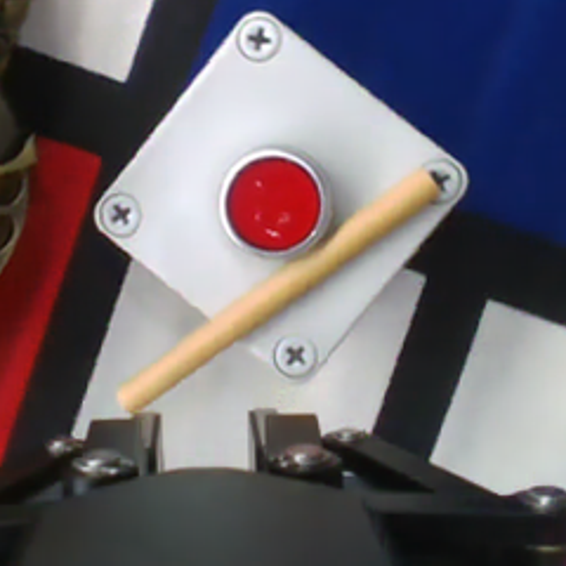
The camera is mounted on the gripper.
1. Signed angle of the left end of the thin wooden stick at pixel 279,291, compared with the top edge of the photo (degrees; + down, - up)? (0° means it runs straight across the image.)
36
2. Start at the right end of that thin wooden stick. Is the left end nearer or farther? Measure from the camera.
Farther
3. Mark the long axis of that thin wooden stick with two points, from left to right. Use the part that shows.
121,405 and 434,180
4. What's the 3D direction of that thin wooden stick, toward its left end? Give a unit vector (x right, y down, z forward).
(-0.81, 0.58, 0.14)
